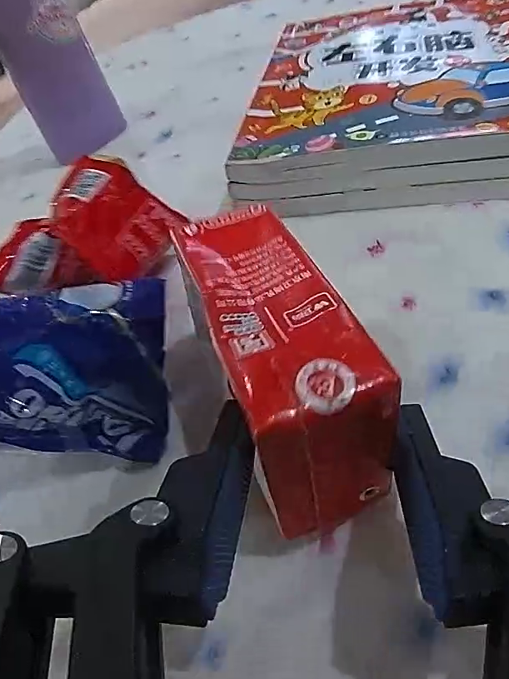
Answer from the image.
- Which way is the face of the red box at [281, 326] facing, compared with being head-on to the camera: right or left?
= left
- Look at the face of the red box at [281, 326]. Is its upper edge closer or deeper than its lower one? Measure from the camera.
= deeper
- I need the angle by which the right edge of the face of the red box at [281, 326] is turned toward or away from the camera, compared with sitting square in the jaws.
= 11° toward
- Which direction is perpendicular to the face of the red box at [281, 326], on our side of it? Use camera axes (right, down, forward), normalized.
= (-0.27, -0.65, -0.71)
